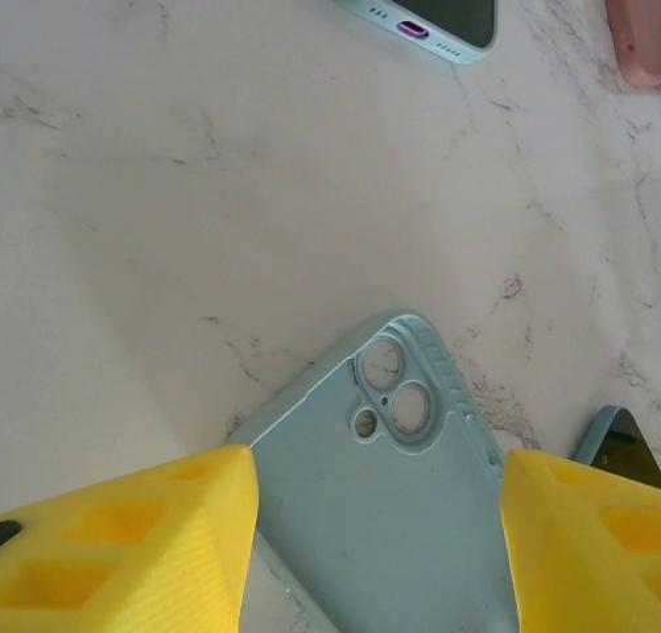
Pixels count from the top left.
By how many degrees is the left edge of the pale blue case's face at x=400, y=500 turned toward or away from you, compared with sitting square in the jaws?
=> toward me by 39°
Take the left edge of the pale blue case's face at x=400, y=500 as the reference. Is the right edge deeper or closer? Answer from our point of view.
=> deeper
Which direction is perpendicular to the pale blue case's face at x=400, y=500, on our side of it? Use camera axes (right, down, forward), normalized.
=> [0.54, -0.05, -0.84]
